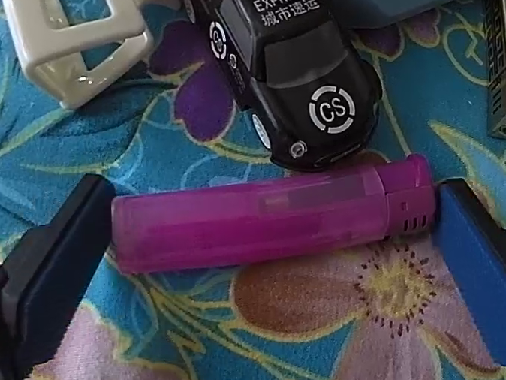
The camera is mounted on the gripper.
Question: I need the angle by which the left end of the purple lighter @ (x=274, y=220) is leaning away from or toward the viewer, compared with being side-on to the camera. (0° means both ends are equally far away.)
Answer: 7 degrees toward

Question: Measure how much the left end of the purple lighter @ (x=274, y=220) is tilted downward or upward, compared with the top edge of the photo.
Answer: 9 degrees down

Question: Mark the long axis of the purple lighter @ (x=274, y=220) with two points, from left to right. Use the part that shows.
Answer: (x=112, y=240) and (x=434, y=187)

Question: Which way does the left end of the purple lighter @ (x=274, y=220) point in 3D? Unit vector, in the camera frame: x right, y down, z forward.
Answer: [-0.99, 0.15, -0.07]

